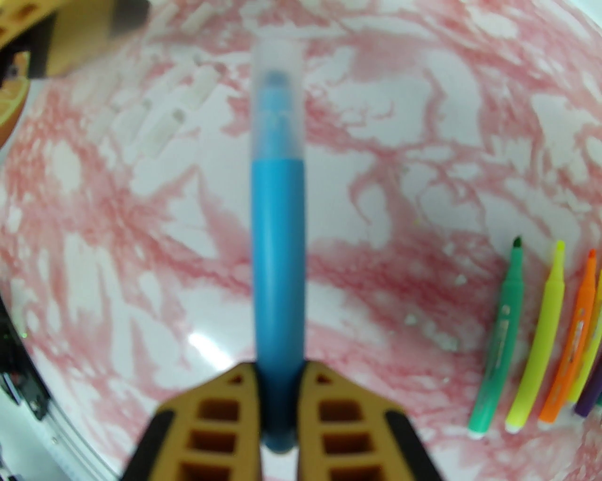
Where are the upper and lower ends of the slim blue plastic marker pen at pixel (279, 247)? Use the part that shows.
(278, 38) and (280, 452)

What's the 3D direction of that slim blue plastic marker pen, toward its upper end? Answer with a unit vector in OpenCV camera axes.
(0.00, -1.00, -0.09)

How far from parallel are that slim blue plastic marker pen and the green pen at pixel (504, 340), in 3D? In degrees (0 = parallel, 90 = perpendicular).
14 deg

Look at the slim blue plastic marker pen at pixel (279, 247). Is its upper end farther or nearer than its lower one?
nearer

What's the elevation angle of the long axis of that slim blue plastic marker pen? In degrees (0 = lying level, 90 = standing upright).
12 deg

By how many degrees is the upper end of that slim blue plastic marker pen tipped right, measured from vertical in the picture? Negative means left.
0

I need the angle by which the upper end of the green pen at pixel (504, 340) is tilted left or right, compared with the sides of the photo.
12 deg right

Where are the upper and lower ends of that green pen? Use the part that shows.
(516, 236) and (474, 438)

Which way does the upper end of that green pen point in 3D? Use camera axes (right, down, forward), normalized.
(0.14, -0.98, 0.10)

